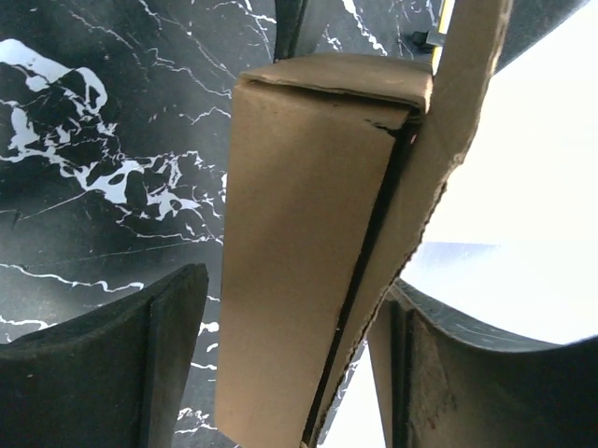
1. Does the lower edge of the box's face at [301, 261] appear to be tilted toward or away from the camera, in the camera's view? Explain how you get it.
Normal (right, down, forward): (-0.43, 0.39, -0.82)
Result: away
